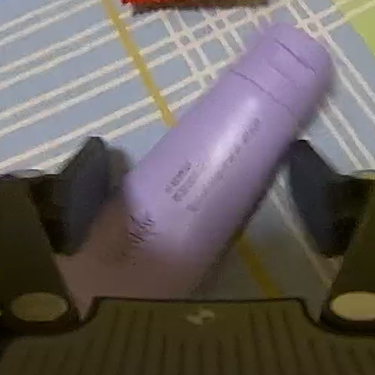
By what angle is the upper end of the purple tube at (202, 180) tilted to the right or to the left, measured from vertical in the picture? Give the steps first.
Ends: upper (311, 37); lower (89, 316)
Result: Right by 38 deg

